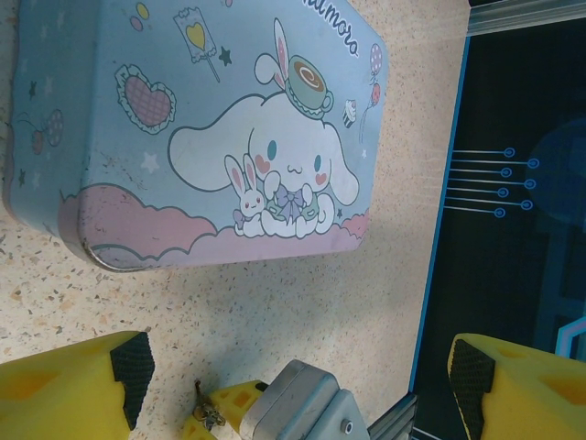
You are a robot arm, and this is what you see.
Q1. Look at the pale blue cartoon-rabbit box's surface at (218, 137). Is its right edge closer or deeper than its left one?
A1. Deeper

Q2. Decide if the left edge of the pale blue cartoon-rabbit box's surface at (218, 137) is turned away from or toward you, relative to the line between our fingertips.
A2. Toward

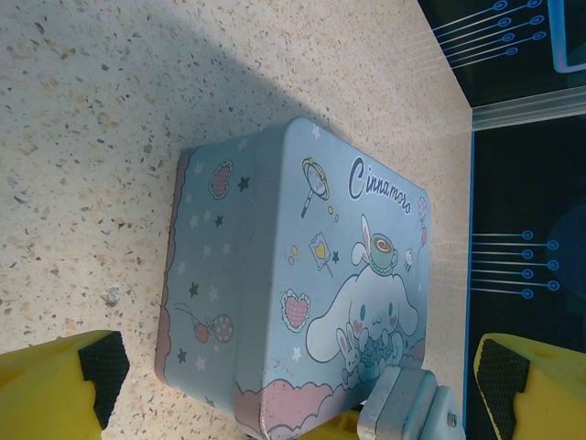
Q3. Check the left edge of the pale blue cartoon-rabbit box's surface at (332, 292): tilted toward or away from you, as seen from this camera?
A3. Toward

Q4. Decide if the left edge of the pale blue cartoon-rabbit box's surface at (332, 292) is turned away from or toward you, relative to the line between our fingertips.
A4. Toward

